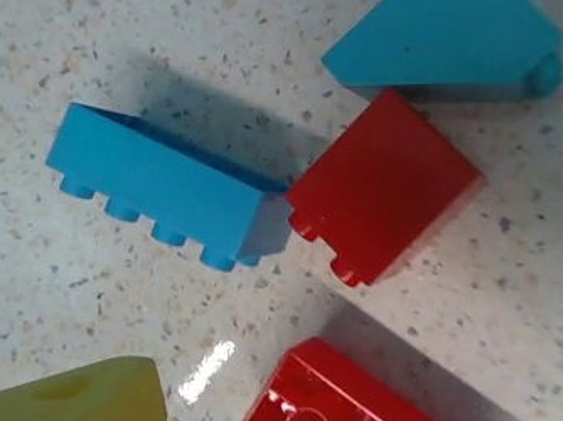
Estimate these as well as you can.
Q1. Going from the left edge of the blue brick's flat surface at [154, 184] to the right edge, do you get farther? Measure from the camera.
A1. Nope.

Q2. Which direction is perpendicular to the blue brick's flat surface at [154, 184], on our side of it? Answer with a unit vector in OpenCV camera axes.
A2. x=-0.39, y=0.02, z=-0.92

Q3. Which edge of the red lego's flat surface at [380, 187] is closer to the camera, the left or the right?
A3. Right.

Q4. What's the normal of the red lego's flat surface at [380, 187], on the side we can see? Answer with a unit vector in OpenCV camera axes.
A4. x=-0.34, y=0.03, z=-0.94

